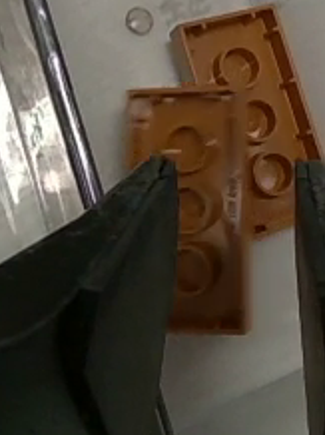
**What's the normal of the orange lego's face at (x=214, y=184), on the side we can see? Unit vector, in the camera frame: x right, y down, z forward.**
x=-0.07, y=-0.24, z=-0.97

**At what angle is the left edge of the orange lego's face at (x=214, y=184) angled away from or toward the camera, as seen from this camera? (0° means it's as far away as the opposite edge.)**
0 degrees

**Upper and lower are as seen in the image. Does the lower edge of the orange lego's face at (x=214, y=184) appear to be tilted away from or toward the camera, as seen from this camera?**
toward

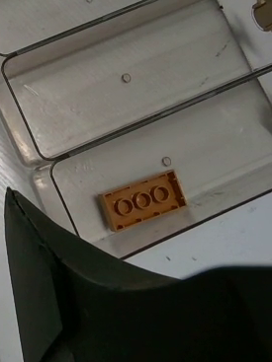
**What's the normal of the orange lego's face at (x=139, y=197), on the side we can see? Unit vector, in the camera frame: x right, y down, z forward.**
x=0.44, y=-0.16, z=-0.88

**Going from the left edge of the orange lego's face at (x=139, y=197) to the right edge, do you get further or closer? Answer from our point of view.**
further

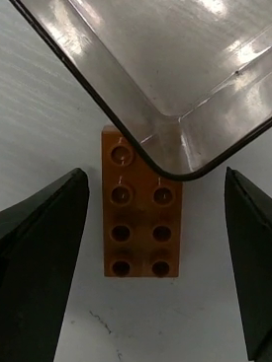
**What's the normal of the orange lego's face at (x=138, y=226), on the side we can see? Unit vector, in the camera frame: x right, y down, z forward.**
x=-0.04, y=0.37, z=-0.93

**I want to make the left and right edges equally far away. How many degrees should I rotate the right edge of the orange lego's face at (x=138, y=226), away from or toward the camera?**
turn it 2 degrees away from the camera

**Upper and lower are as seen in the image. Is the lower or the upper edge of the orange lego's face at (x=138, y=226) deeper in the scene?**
lower

